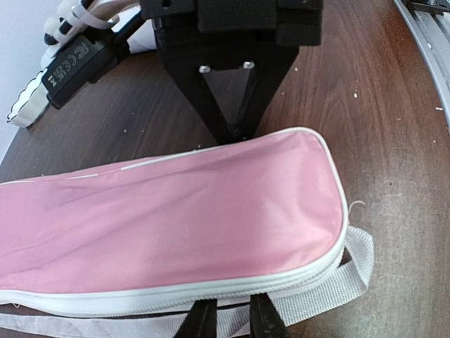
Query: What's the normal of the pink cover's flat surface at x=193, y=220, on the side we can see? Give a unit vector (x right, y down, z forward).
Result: [-0.38, -0.63, -0.68]
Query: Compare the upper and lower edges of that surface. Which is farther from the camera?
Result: upper
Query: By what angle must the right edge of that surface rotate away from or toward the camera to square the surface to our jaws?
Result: turn it away from the camera by 21 deg
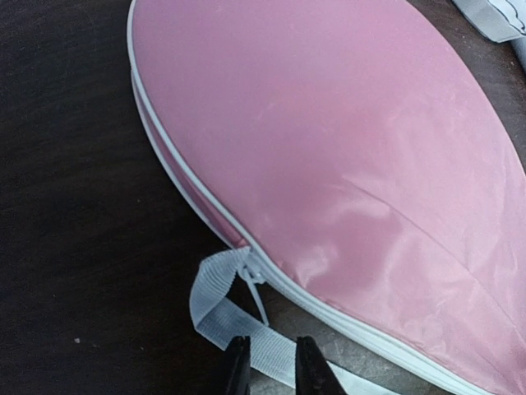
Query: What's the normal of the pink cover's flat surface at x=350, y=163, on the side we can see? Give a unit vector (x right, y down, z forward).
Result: [0.24, -0.17, -0.95]
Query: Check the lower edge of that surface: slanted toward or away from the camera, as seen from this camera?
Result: toward
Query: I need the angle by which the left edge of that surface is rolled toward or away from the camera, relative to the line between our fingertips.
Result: toward by 16 deg
